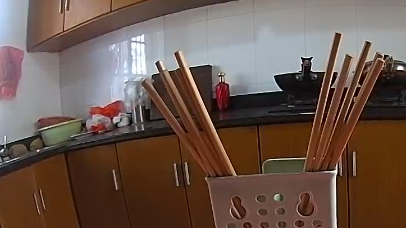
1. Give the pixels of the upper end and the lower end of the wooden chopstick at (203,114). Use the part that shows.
(177,50) and (232,177)
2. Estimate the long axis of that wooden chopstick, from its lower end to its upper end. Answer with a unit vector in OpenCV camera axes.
x=-0.41, y=-0.89, z=-0.20
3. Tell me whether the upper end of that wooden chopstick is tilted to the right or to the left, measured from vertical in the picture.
left
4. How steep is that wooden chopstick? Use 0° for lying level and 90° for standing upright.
69 degrees
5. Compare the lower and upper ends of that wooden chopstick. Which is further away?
lower
